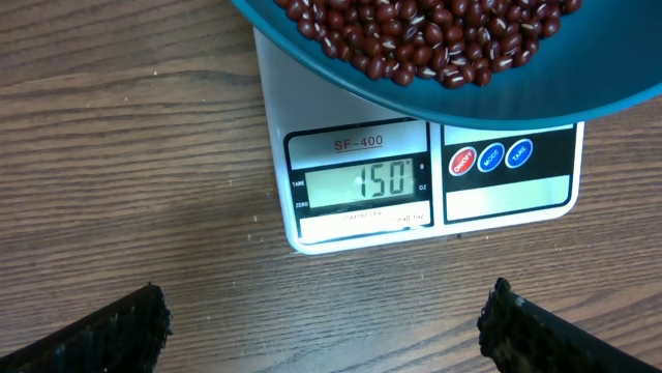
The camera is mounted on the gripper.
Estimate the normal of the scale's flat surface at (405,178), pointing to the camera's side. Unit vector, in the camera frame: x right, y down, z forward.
x=0.07, y=0.23, z=-0.97
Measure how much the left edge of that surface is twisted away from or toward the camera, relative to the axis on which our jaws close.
Toward the camera by 4 degrees
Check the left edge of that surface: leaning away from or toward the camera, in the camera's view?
Toward the camera
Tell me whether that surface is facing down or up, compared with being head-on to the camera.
Down
